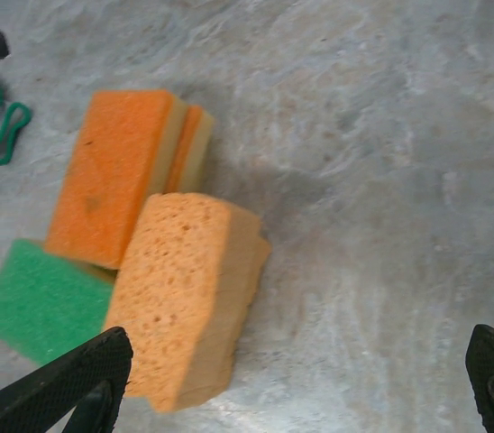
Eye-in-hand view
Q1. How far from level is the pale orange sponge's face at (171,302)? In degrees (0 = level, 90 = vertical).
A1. 1°.

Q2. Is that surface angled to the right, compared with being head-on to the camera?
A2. No.

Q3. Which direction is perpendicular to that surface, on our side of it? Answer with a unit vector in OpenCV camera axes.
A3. (-0.43, -0.23, -0.87)

